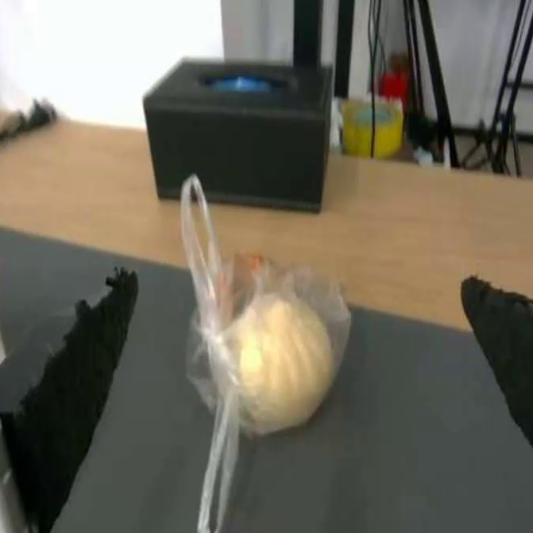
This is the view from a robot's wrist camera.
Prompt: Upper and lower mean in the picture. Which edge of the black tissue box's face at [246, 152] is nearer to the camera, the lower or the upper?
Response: upper

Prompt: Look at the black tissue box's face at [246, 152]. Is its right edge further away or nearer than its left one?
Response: nearer

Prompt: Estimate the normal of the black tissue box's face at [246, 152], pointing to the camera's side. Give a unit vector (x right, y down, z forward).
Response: [-0.20, 0.61, -0.77]

